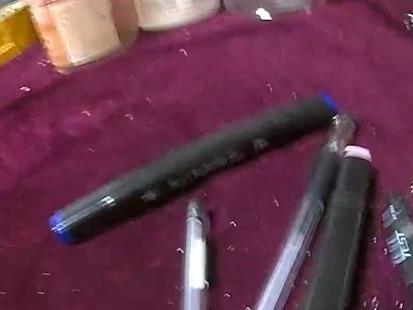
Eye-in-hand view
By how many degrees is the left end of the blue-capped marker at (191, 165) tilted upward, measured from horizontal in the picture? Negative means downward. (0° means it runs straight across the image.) -25
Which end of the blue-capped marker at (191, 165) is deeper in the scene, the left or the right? Right
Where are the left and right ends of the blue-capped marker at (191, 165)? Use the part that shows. (54, 237) and (334, 105)
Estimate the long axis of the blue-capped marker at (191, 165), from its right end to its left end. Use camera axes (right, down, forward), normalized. x=-0.89, y=0.40, z=-0.21
